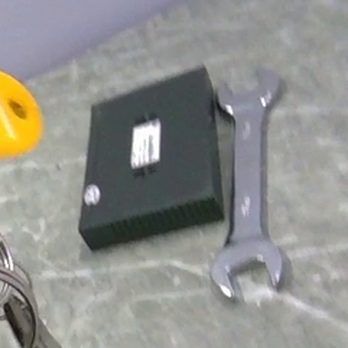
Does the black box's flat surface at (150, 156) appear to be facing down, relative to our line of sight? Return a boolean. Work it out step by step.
Normal (right, down, forward): (-0.31, -0.70, -0.64)
Result: False
